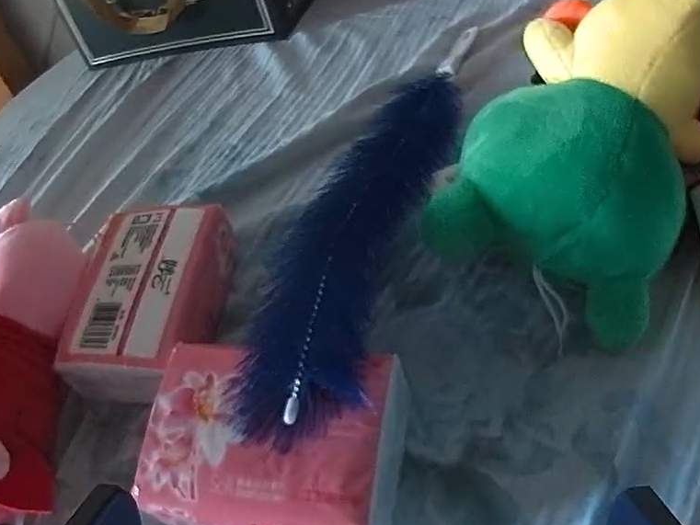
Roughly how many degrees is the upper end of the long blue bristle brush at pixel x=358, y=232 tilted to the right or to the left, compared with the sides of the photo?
27° to the right.
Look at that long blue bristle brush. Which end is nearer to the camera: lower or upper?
The lower end.
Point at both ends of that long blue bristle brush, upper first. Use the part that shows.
x=469, y=26 and x=252, y=442
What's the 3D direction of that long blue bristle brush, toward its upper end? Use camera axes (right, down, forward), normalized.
(0.33, -0.65, 0.68)
